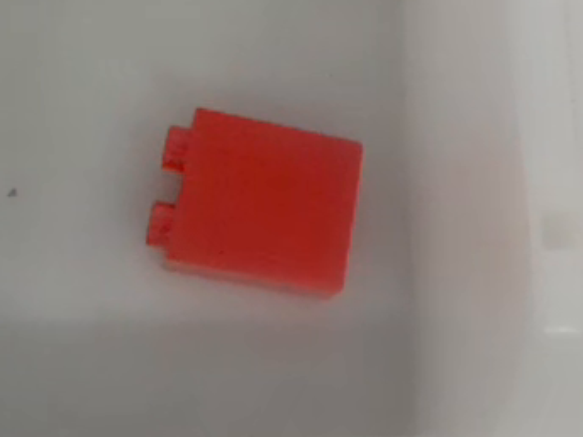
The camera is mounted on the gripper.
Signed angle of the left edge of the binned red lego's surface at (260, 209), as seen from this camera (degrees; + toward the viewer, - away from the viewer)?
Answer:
7
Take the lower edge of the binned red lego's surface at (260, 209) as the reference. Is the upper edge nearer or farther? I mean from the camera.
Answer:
farther
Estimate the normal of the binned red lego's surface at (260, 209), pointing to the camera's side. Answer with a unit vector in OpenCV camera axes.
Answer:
[0.14, -0.14, -0.98]
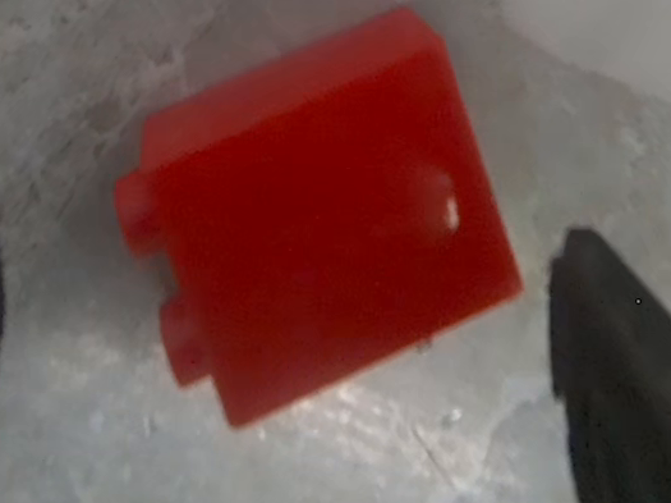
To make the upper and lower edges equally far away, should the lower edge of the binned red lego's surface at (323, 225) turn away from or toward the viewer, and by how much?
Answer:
turn it 27° toward the viewer
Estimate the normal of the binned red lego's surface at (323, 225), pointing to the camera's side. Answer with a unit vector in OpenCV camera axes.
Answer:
[0.20, 0.47, -0.86]
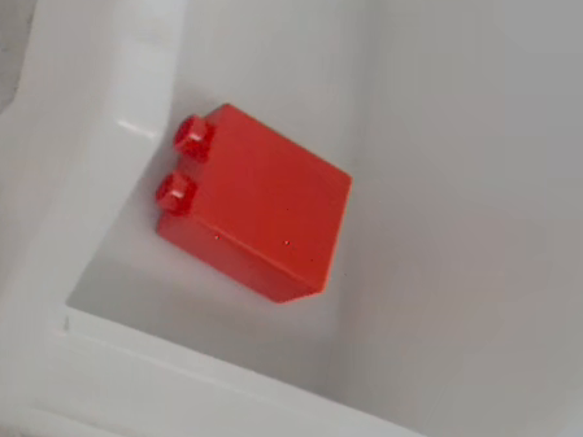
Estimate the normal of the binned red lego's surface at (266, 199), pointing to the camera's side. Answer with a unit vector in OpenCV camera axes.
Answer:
[0.60, -0.24, -0.76]
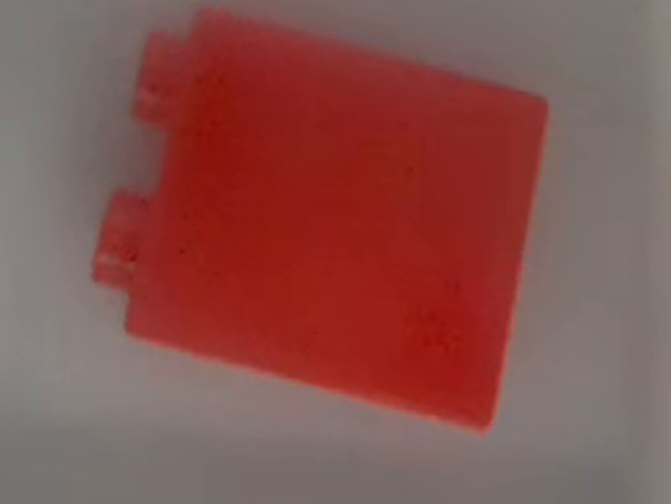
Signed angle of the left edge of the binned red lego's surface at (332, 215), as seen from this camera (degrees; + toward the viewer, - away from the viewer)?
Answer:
3
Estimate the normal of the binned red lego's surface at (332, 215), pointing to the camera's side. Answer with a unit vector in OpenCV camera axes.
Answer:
[0.05, 0.10, -0.99]
